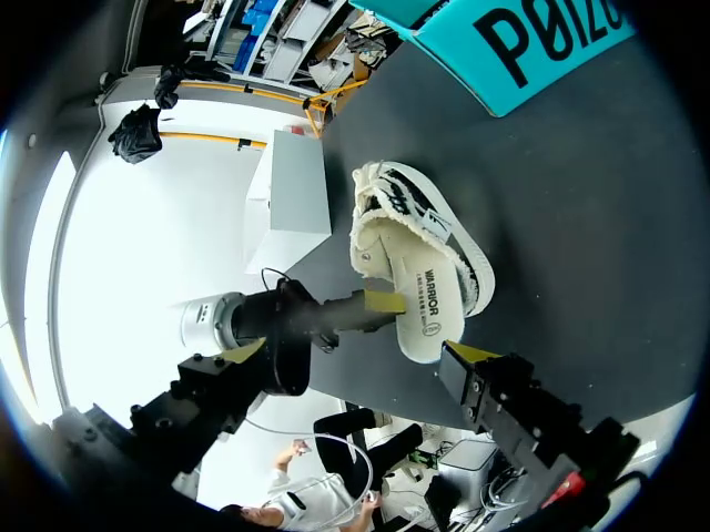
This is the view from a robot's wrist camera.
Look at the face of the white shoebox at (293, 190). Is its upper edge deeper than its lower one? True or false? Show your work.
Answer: Normal (right, down, forward): (0.58, -0.26, -0.77)
Result: true
